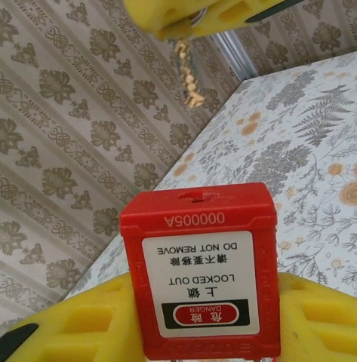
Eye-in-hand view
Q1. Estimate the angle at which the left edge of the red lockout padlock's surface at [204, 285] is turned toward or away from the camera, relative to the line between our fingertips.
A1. 3 deg away from the camera

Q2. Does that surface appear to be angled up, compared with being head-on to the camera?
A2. no

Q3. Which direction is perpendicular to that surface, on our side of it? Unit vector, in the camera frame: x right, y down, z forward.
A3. (-0.14, 0.23, -0.96)

